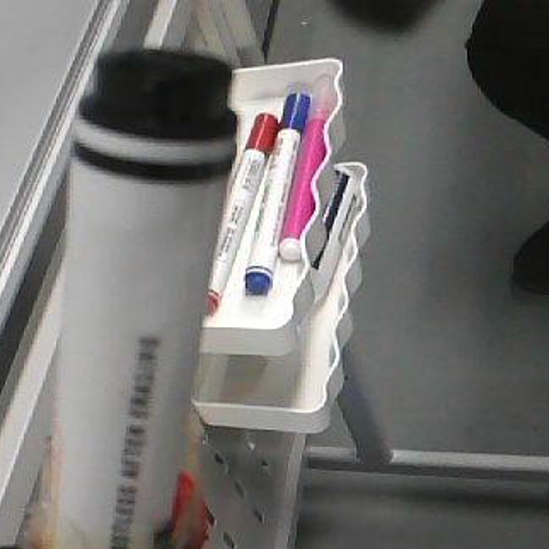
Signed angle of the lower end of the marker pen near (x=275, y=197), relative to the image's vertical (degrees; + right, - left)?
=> -12
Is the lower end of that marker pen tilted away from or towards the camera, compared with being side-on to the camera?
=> towards
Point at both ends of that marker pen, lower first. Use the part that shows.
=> (x=254, y=294) and (x=297, y=93)
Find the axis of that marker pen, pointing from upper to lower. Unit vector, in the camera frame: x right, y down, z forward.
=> [-0.15, 0.80, -0.58]
